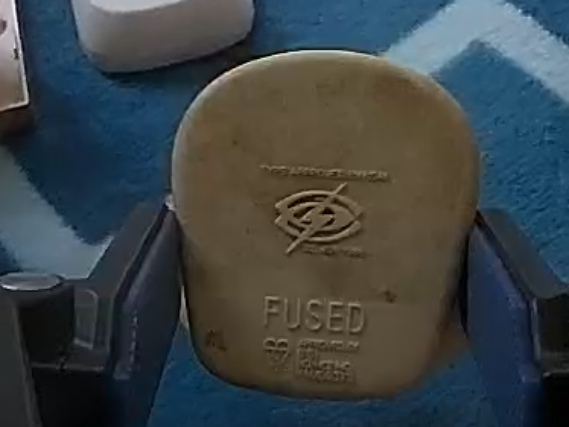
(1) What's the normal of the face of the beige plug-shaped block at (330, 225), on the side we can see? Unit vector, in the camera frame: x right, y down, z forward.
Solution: x=-0.11, y=0.06, z=-0.99
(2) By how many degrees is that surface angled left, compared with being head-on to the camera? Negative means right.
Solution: 4
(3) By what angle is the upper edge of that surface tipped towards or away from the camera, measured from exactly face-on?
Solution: 4 deg towards
